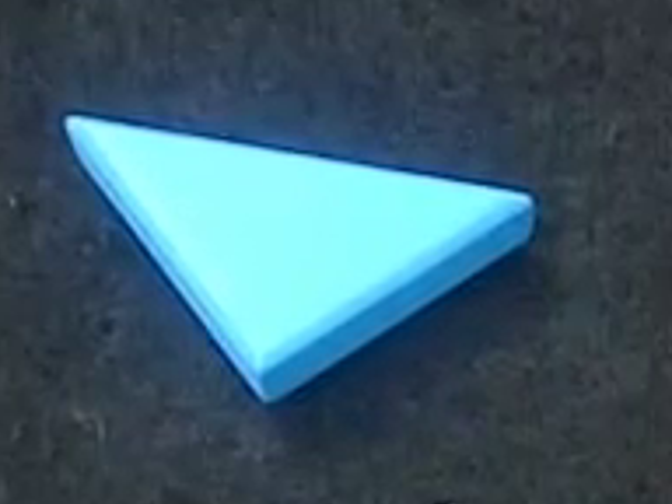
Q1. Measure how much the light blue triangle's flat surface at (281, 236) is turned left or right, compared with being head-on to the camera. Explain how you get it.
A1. Normal (right, down, forward): [-0.09, -0.50, -0.86]
Result: left by 8°

